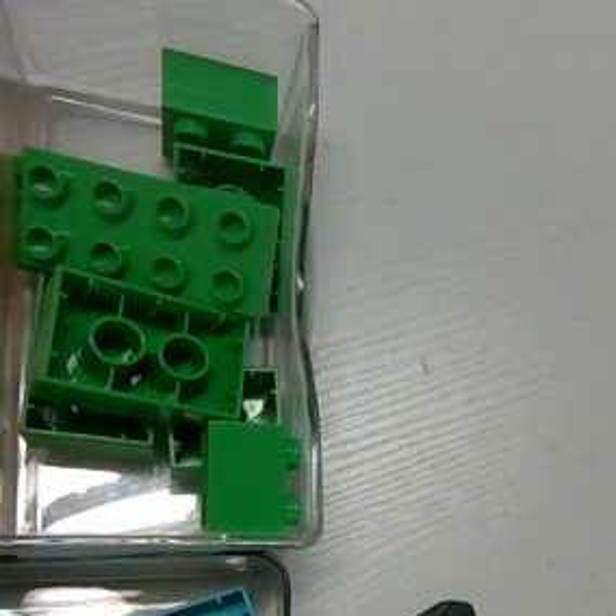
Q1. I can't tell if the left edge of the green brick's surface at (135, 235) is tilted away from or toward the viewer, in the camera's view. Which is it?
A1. Away from the viewer.

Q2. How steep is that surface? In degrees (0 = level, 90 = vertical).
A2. 17°.

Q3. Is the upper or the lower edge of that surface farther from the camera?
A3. The upper edge.

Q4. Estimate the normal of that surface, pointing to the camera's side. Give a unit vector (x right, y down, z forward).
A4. x=-0.16, y=-0.18, z=-0.97

